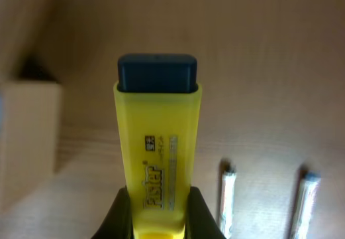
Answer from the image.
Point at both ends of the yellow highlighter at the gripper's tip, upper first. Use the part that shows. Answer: (159, 54) and (156, 238)
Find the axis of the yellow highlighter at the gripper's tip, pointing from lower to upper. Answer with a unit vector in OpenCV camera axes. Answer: (0.04, -0.91, -0.41)
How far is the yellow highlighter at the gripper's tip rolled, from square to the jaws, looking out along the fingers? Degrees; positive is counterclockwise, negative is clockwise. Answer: -1
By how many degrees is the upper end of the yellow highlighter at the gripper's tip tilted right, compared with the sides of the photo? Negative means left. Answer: 1
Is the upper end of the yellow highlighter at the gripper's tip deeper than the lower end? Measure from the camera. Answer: no
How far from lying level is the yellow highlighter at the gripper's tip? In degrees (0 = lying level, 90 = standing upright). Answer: 15°
